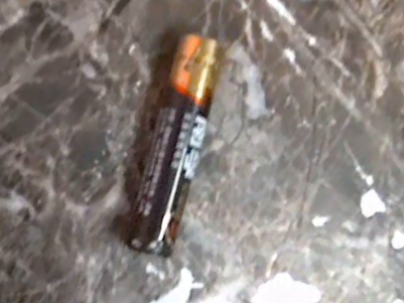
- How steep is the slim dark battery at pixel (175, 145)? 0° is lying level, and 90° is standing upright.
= 0 degrees
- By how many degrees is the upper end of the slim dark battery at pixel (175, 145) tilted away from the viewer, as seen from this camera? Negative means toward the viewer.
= 6
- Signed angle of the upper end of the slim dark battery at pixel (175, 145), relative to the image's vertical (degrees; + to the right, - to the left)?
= 14
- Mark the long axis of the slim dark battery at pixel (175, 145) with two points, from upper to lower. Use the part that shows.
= (203, 36) and (147, 253)
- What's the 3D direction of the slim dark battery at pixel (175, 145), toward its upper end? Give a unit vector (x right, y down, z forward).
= [0.26, -0.96, 0.11]
